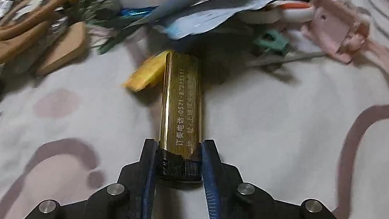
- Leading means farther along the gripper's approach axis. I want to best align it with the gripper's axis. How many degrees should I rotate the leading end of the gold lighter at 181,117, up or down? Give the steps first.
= Ends: upper 182,52; lower 180,181
Axis, lower to upper (right, down, forward): [-0.01, -0.88, 0.47]
Fingers: [-0.06, -0.35, 0.94]
Result: turn it 42° down
